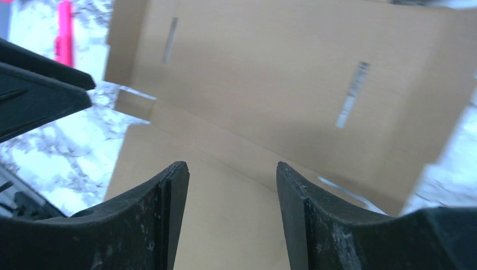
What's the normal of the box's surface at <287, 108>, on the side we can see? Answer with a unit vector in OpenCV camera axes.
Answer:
x=-0.48, y=-0.01, z=-0.88
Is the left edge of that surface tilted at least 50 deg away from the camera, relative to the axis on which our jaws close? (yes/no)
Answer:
No.
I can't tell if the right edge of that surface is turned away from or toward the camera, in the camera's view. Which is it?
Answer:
Toward the camera.
